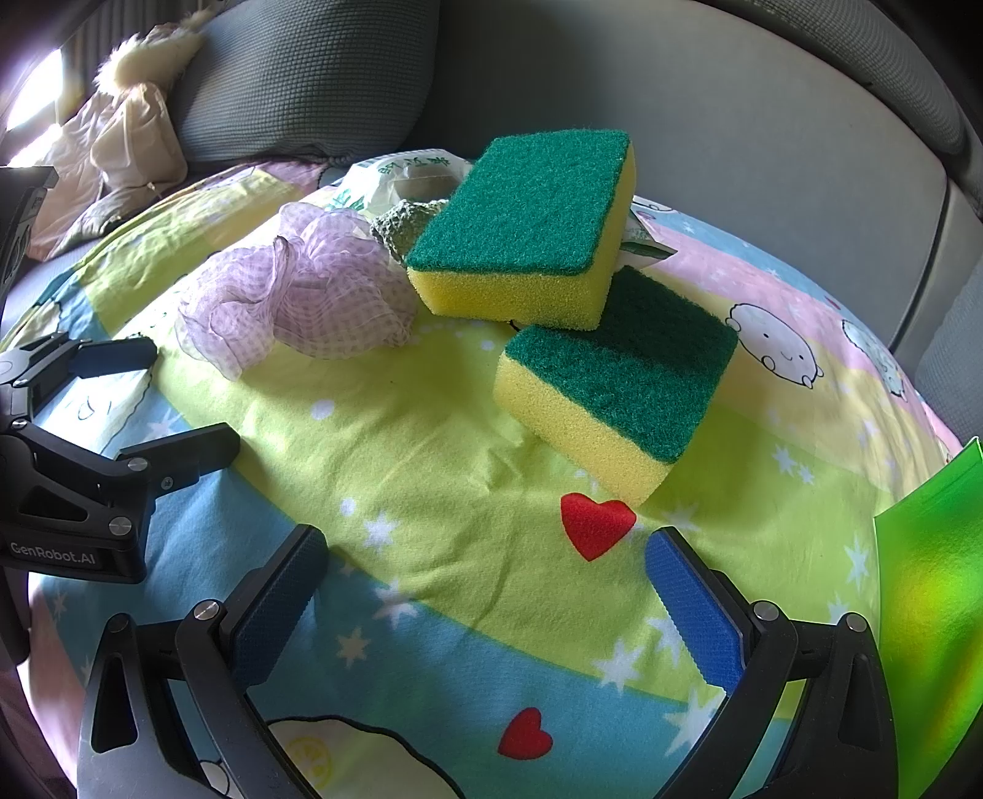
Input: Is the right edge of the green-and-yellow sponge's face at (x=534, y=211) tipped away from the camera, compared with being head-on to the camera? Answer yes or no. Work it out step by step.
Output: Normal (right, down, forward): (-0.31, -0.43, -0.85)
Result: no
